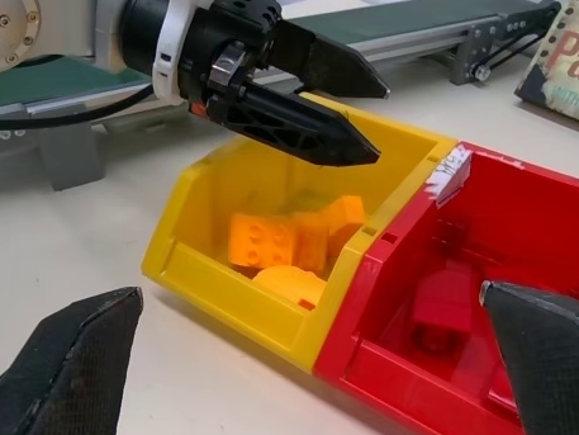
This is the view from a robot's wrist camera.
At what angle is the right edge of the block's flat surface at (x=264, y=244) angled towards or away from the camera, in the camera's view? 3° towards
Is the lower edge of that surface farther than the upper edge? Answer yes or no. no
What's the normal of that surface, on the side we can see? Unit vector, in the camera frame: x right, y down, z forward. (-0.01, -0.20, -0.98)
